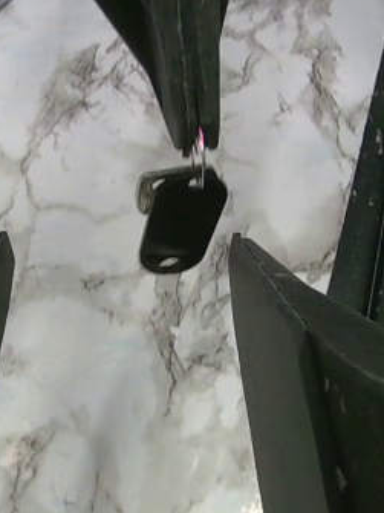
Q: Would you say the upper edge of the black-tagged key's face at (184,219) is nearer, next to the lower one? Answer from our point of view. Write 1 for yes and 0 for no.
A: 1
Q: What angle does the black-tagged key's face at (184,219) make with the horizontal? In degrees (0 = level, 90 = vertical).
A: 78 degrees.
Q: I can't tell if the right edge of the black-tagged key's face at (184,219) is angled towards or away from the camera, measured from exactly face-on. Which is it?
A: Away.
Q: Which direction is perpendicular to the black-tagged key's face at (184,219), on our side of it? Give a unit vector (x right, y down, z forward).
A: (0.13, 0.73, -0.67)
